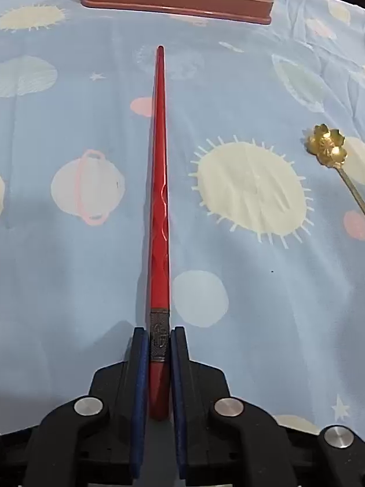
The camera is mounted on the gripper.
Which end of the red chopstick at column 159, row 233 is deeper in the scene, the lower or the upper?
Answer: The upper end
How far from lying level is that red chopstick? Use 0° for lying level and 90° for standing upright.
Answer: 2 degrees
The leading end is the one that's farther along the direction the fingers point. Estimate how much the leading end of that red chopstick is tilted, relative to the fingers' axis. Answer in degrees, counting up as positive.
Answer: 43
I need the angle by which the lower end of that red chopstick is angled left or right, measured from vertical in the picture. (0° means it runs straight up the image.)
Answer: 0 degrees
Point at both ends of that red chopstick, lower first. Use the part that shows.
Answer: column 158, row 420 and column 160, row 46
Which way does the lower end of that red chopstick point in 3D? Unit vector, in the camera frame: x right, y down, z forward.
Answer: [0.03, 0.85, -0.53]
